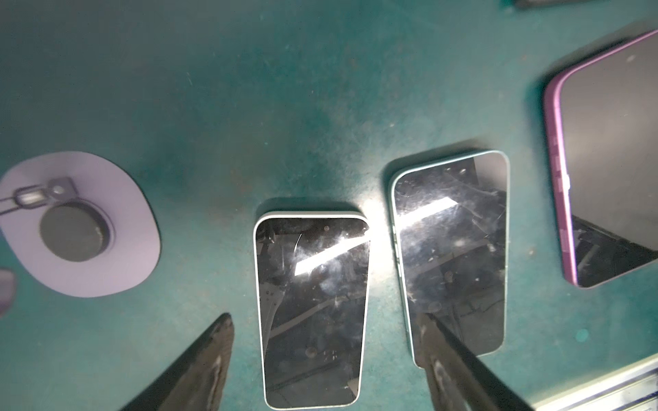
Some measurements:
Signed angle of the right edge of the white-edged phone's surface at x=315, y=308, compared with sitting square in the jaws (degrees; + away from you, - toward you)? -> 3
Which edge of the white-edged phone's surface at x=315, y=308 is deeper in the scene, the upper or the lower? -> Lower.
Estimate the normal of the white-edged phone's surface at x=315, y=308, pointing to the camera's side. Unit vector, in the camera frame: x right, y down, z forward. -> (0.08, 0.30, -0.95)
